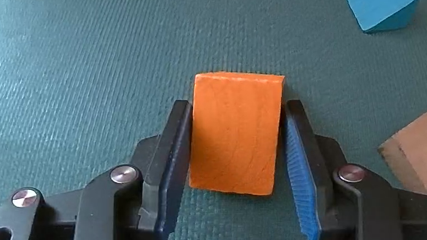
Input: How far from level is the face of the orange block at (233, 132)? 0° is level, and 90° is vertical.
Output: 38°
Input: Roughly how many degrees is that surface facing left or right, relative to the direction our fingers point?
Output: Left by 7°
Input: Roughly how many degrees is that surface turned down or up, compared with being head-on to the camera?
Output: Down by 14°
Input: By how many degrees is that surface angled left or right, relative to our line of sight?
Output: Left by 7°
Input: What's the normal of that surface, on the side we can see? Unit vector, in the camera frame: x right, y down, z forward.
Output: (-0.18, 0.20, -0.96)
